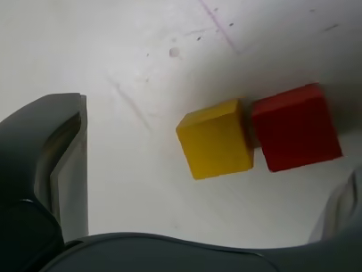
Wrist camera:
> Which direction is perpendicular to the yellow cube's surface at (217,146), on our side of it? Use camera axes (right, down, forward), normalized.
[-0.21, 0.28, -0.94]
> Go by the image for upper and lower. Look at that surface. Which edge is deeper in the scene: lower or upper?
Lower.
